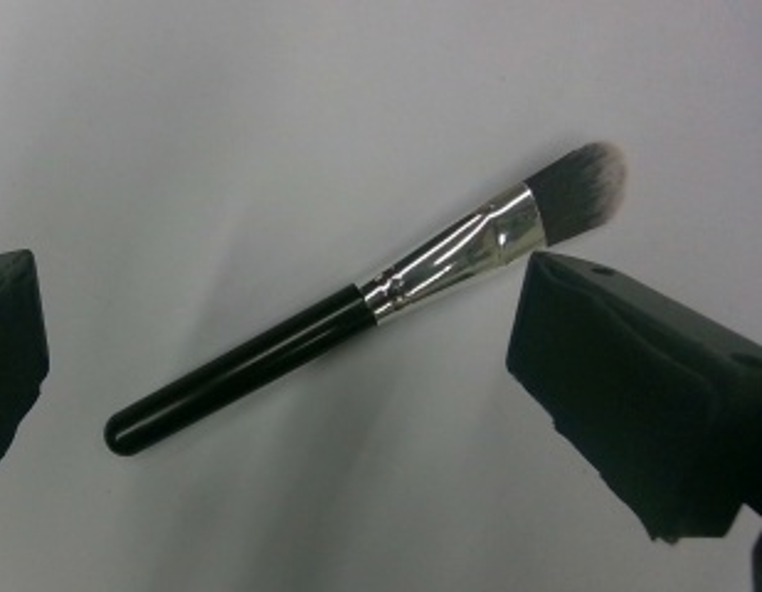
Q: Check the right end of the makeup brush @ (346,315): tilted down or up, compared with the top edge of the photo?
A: Up
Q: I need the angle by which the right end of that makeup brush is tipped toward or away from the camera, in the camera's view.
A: 5° away
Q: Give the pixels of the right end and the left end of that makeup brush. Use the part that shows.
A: (627,164) and (107,443)
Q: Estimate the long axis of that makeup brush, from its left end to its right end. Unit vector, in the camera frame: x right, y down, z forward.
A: x=0.87, y=-0.48, z=0.13
